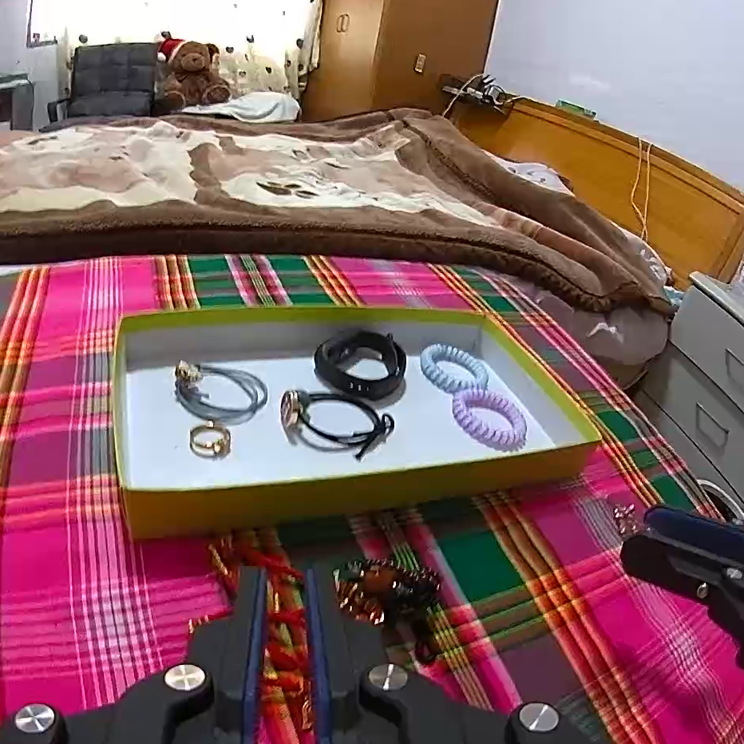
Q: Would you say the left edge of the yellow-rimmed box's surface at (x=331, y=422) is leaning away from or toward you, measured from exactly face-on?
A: Toward me.
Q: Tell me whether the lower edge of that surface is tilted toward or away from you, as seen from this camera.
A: Toward me.
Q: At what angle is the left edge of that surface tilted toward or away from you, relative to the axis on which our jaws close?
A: 7° toward me.
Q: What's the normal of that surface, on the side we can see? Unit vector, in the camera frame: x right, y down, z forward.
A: (0.24, -0.80, -0.54)
